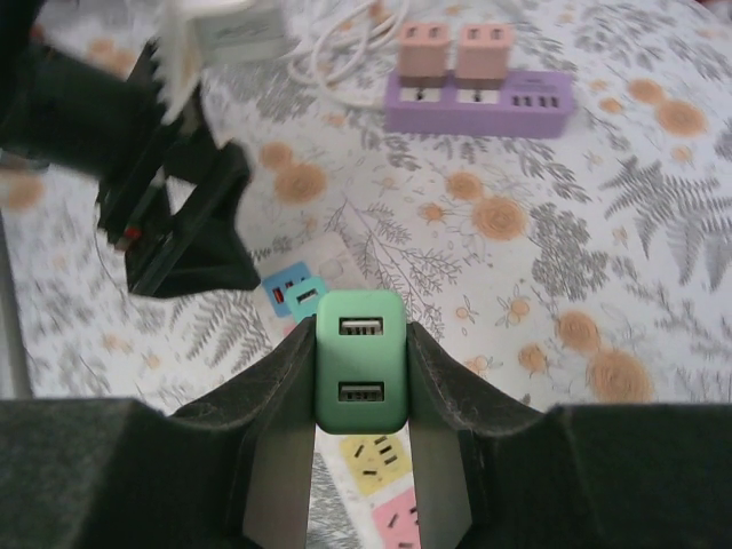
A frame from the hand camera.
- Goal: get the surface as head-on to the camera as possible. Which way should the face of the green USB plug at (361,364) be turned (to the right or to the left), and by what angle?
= turn it 1 deg left
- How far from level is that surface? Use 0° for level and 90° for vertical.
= 18 deg
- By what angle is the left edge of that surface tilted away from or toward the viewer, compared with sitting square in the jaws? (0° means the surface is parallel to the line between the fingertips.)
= 2 deg toward
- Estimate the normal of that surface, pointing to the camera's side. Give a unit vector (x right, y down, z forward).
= (0.03, -0.17, -0.99)
